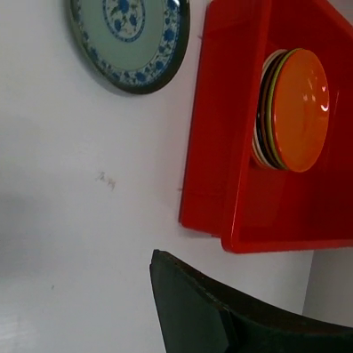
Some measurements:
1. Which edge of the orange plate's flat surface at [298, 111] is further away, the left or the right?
the right edge
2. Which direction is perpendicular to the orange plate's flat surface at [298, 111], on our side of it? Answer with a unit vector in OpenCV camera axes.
x=0.75, y=0.04, z=-0.66
